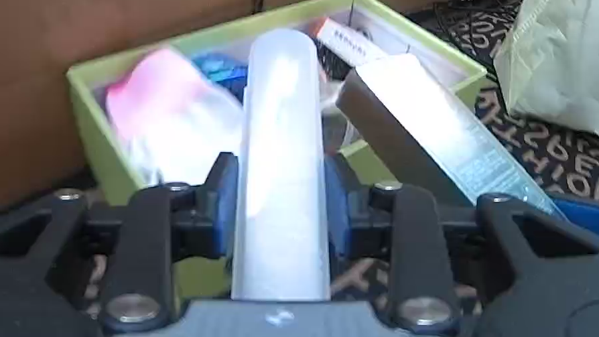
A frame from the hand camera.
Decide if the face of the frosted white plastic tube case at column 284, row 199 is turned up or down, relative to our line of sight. up
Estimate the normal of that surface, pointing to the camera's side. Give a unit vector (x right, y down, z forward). (0.03, -0.63, -0.77)
